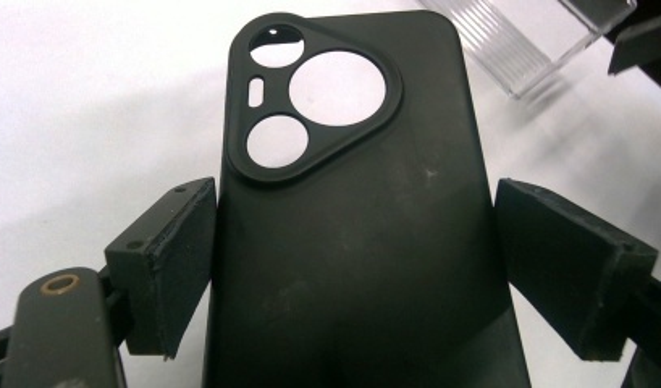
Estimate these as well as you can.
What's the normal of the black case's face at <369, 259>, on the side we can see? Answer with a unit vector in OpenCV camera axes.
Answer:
(-0.05, -0.29, -0.95)
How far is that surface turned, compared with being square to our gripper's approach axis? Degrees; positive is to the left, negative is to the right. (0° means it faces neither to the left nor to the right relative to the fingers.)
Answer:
6
